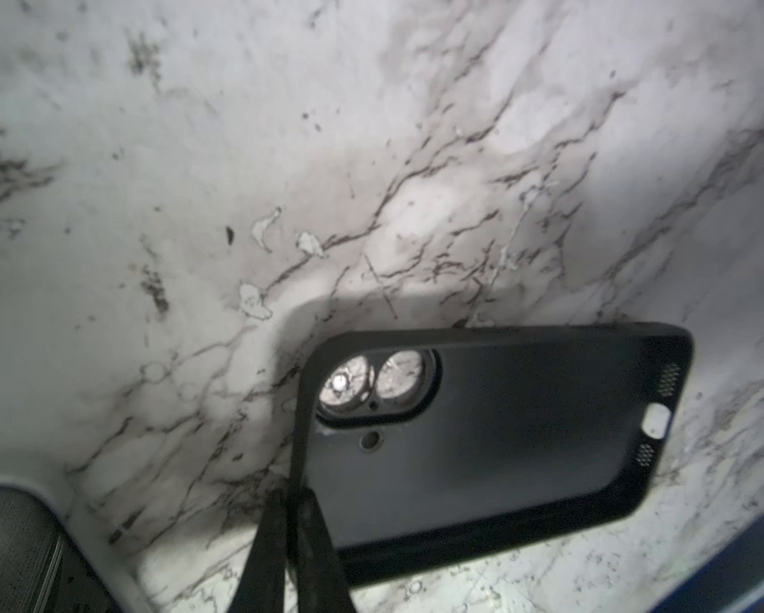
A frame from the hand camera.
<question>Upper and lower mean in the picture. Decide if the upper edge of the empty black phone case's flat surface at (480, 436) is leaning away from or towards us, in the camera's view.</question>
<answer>Towards us</answer>
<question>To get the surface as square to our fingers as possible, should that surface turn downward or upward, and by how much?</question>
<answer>Turn it downward by 11 degrees</answer>
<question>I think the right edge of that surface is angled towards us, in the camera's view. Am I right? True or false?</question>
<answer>False</answer>
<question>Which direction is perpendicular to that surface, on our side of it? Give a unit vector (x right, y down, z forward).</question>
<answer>[0.50, 0.25, -0.83]</answer>
